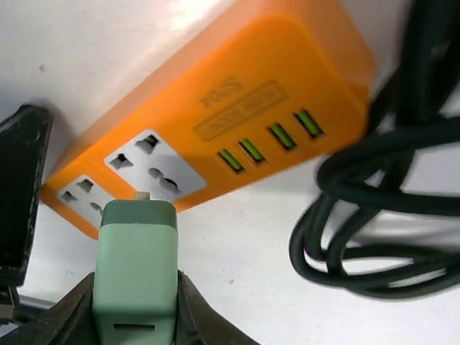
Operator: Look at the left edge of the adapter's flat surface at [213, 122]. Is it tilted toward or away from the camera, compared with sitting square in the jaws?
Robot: away
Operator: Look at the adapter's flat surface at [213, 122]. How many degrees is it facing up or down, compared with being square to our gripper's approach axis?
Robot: down by 7 degrees
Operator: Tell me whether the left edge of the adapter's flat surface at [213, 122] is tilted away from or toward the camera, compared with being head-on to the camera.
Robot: away
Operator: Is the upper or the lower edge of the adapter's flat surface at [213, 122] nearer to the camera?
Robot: upper
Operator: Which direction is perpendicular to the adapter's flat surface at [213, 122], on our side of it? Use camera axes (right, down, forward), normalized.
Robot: (-0.22, 0.70, -0.68)
